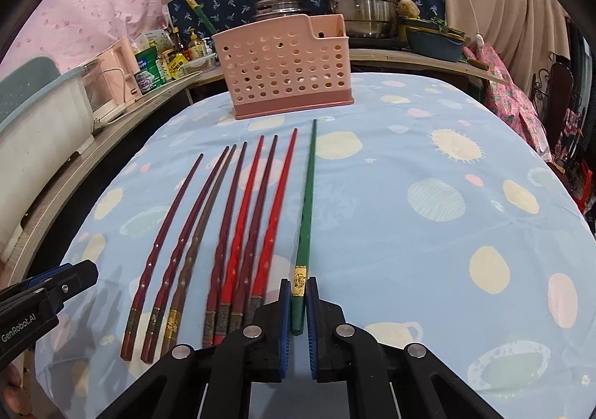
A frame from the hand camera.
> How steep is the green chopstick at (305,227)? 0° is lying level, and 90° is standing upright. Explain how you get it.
Ends: upper (315,119); lower (295,335)
Axis, lower to upper (right, down, forward): [0.09, -0.70, 0.71]
Up: [-0.16, -0.70, -0.70]
Result: 1 deg.
